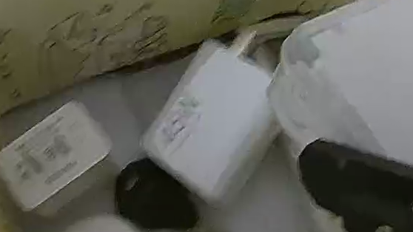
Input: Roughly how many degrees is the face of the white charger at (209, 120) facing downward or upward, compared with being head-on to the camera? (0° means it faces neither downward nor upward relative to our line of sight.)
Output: 10 deg up
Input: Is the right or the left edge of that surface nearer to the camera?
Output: Right
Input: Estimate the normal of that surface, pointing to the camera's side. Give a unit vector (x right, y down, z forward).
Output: [-0.23, -0.18, -0.96]
